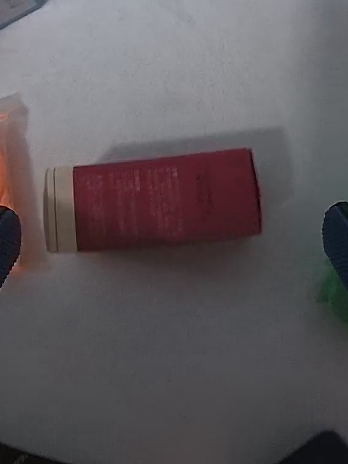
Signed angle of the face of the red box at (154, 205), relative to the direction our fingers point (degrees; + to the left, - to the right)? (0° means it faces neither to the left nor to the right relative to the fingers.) 4
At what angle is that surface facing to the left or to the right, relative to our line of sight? Left by 6 degrees.
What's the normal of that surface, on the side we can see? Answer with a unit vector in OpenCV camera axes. [-0.05, 0.02, -1.00]
